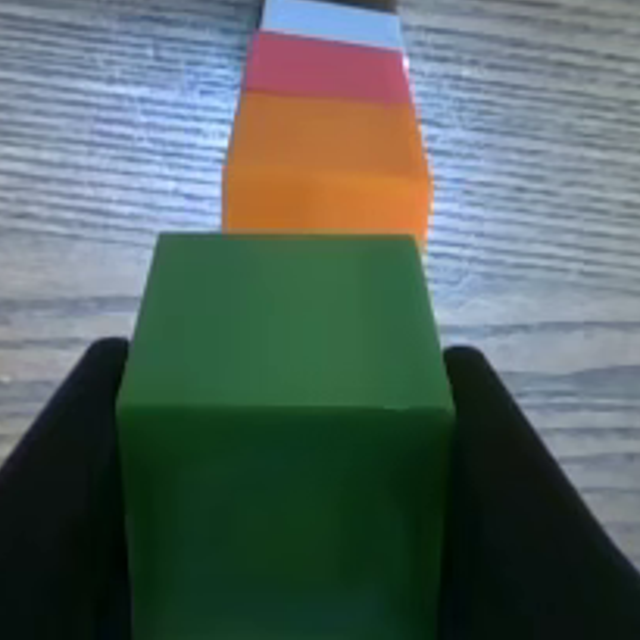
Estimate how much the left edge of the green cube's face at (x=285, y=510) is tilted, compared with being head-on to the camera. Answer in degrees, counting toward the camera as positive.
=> 1
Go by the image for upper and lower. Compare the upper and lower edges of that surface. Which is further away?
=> lower
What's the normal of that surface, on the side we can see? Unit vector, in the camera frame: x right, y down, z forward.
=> (0.05, 0.50, -0.87)
